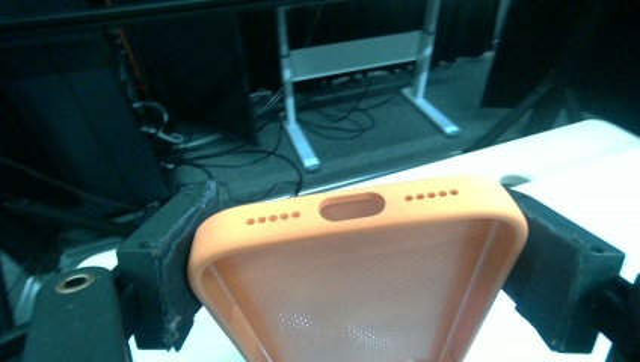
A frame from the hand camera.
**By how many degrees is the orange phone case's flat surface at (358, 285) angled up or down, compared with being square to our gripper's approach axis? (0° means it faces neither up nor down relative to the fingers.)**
down by 24 deg

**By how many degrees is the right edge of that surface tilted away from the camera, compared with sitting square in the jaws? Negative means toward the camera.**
4

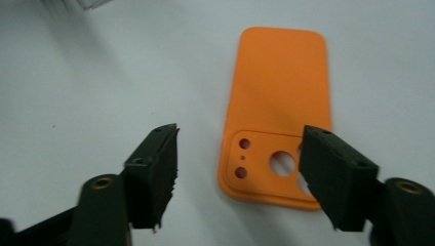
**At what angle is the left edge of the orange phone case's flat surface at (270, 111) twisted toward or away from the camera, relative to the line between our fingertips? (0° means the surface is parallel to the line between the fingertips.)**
away by 5 deg

